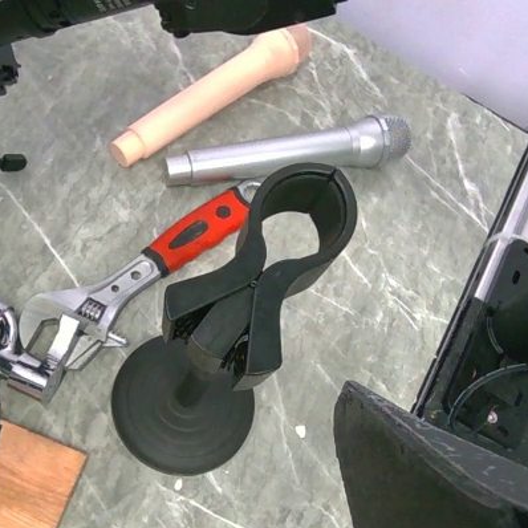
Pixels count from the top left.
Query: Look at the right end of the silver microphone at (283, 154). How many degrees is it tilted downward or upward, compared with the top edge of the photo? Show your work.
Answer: Ends: right (410, 137); left (164, 171)
Result: 8° upward
